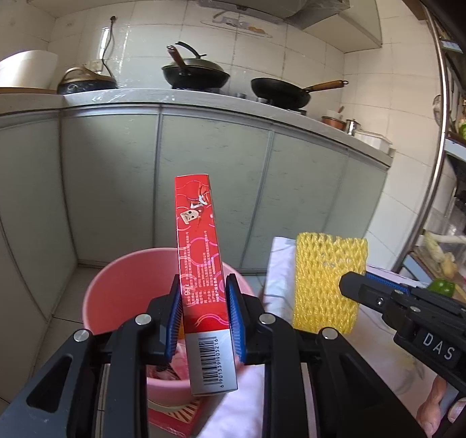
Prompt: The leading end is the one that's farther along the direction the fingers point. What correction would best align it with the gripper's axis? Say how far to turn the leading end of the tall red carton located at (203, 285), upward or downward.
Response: Turn it down by 47 degrees

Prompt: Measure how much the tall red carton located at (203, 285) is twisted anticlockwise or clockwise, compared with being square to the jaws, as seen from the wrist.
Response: Anticlockwise by 9 degrees

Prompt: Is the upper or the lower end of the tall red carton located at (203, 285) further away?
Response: Upper

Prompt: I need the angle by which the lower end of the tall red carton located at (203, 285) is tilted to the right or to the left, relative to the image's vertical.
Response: Right by 7 degrees

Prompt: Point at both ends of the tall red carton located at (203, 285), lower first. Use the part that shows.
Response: (216, 394) and (191, 174)

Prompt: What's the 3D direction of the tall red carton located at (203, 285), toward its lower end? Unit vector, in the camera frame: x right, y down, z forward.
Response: (0.18, 0.86, -0.49)

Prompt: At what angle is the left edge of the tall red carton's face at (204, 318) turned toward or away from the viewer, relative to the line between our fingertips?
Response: 0 degrees

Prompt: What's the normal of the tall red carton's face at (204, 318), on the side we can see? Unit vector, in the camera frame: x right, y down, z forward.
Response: (0.12, -0.49, -0.86)

